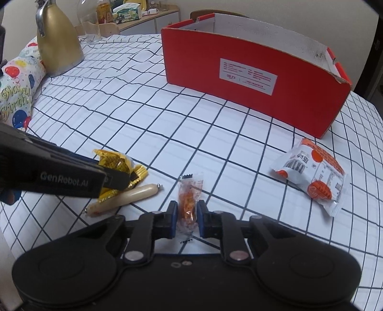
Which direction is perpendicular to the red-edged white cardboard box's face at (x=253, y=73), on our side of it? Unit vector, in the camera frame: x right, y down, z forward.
(-0.48, 0.75, -0.45)
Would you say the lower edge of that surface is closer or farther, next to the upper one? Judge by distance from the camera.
farther
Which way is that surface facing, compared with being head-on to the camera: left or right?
left
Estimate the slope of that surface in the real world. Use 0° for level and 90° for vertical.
86 deg
